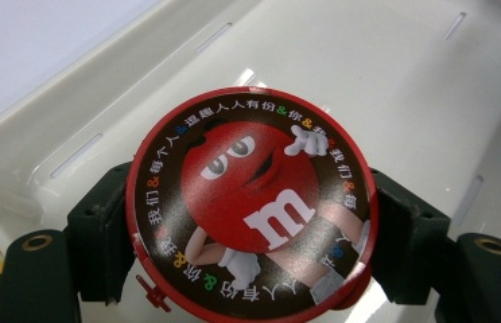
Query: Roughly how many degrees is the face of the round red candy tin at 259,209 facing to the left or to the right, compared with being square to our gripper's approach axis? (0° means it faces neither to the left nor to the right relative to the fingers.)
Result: right by 2°
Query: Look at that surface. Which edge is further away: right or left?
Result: right
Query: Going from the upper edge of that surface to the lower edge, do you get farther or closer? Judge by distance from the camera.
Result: closer
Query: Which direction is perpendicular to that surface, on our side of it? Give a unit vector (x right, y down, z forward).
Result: [0.14, -0.40, -0.91]
